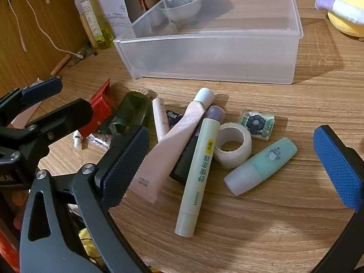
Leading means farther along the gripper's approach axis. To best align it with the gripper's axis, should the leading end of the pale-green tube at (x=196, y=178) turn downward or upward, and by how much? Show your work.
Ends: upper (x=211, y=119); lower (x=183, y=236)
Axis, lower to upper (right, down, forward): [0.27, -0.95, 0.17]
Fingers: [0.22, -0.55, 0.80]
Result: turn it 43 degrees down
